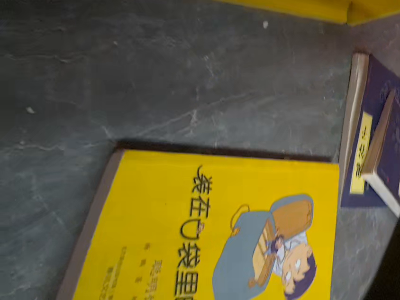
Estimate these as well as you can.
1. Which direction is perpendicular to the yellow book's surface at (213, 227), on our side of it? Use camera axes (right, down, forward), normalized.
(0.51, -0.04, -0.86)
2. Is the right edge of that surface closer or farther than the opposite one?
farther
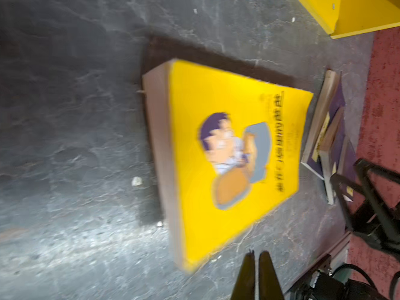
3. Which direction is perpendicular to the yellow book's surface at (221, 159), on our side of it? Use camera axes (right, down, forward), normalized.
(0.60, 0.11, -0.79)
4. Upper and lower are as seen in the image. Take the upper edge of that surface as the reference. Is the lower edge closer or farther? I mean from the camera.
farther
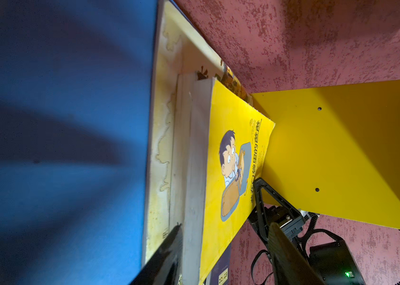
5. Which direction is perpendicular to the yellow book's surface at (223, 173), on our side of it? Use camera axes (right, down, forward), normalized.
(0.83, 0.09, -0.56)
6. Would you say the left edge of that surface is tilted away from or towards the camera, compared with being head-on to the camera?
towards
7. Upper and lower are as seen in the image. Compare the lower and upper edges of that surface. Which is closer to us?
upper
